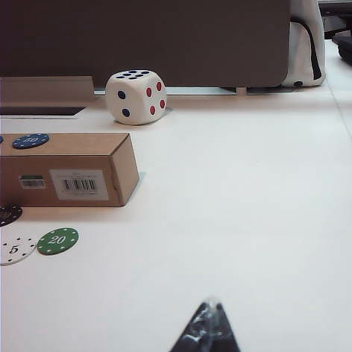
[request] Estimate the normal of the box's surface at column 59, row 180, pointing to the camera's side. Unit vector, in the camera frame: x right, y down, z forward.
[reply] [-0.22, 0.47, -0.86]
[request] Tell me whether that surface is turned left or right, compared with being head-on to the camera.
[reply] Left.
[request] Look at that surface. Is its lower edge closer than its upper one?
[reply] No.
